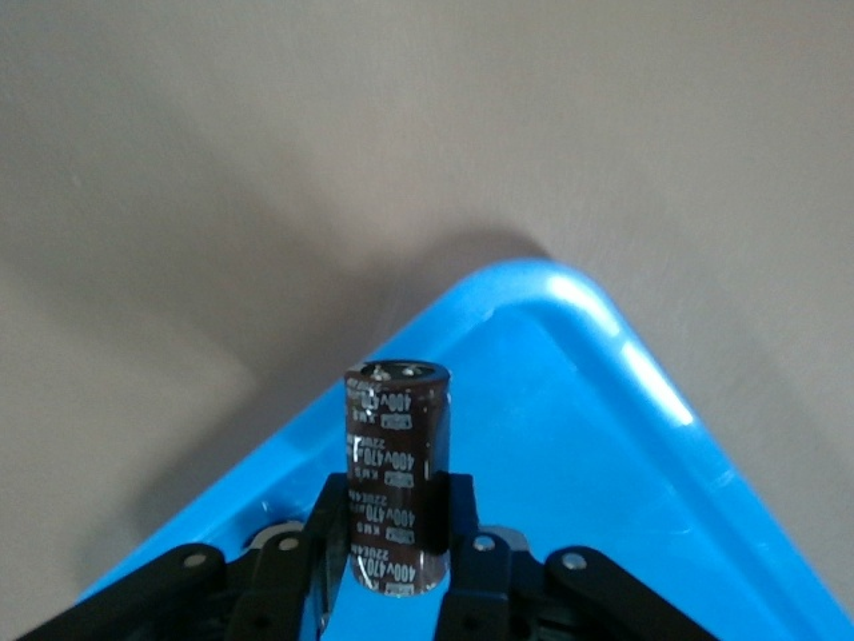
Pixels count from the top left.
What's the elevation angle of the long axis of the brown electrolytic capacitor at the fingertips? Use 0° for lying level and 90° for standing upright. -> 11 deg
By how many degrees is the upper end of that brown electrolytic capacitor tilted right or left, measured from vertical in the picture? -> right by 2 deg
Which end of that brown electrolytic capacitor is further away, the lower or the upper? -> the lower end
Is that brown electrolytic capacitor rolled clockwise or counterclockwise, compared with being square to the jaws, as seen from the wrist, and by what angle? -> clockwise by 3 deg
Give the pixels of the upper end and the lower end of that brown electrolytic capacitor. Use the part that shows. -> (401, 360) and (395, 596)
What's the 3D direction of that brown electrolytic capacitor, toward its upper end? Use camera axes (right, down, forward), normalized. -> (0.03, -0.99, -0.12)
